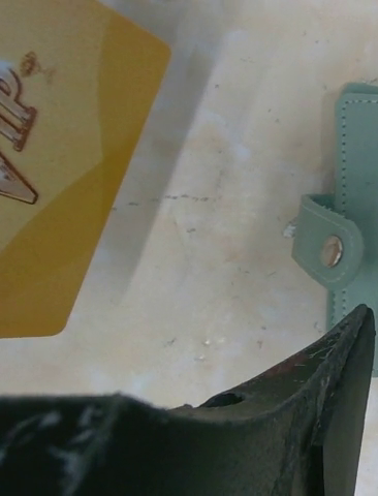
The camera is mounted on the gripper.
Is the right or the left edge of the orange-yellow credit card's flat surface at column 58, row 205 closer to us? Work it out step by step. Normal (right, down, forward): x=0.55, y=0.35, z=-0.76
Result: Left.
